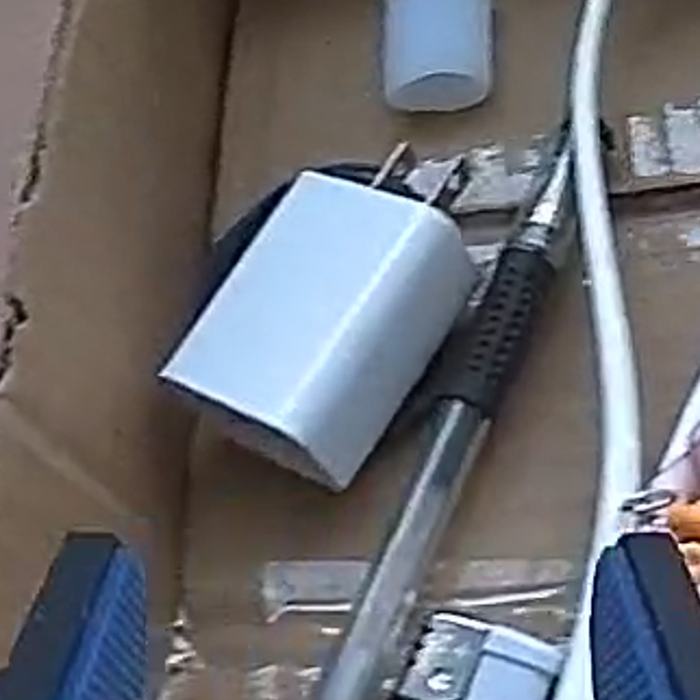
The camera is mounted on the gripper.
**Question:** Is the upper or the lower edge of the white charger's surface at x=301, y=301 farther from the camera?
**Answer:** The upper edge.

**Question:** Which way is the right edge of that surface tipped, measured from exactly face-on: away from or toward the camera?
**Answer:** Toward the camera.

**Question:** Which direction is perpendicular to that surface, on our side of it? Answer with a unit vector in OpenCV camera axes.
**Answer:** x=-0.27, y=-0.46, z=-0.84

